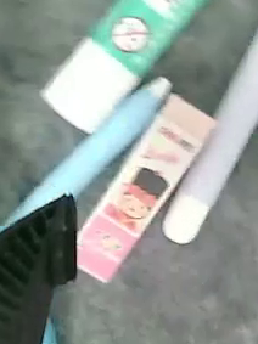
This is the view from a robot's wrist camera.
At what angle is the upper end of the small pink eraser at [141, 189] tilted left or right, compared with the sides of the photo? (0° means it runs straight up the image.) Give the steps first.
Ends: upper [196, 108]; lower [84, 272]
Result: right by 35 degrees

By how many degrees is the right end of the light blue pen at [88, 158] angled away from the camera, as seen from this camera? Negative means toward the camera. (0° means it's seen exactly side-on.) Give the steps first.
Ends: right [172, 85]; left [1, 233]
Axis, left to right (right, down, forward): (0.75, -0.64, -0.18)
Result: -13

